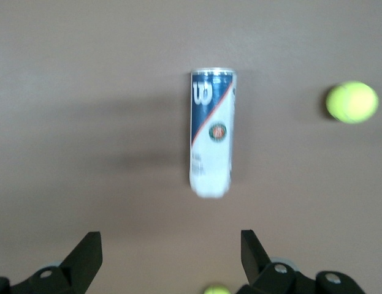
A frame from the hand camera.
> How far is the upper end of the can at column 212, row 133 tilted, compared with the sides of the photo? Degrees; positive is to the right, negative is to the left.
3
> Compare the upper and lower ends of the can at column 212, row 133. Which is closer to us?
upper
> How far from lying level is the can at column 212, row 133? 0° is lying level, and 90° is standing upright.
0°
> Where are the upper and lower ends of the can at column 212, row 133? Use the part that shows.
column 216, row 67 and column 208, row 197
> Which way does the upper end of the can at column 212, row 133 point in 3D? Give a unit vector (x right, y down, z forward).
(0.03, -0.96, -0.27)
